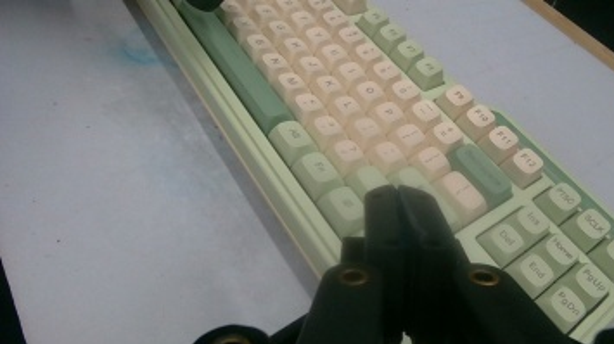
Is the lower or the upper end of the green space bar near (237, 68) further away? The upper end
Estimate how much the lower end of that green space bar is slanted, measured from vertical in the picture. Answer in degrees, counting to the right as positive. 38
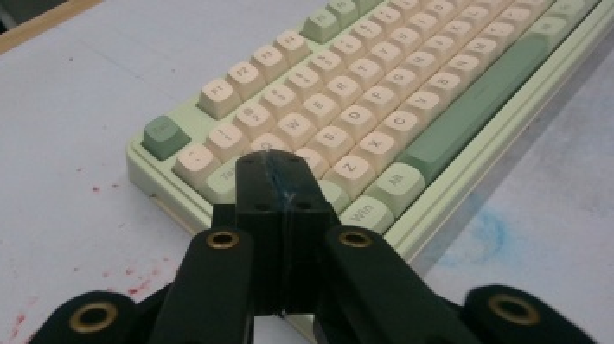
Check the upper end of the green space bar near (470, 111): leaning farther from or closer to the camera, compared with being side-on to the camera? Farther from the camera
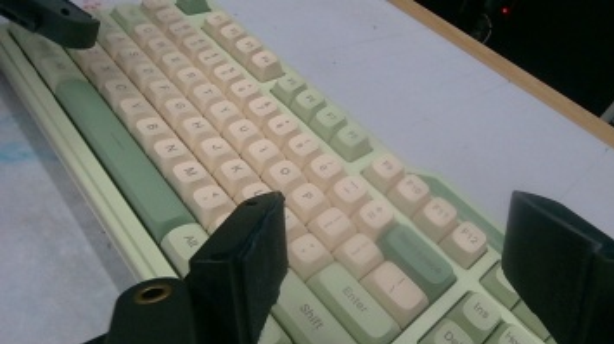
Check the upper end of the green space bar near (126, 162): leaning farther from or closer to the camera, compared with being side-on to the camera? Farther from the camera
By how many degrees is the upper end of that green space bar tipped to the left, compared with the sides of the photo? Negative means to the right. 37
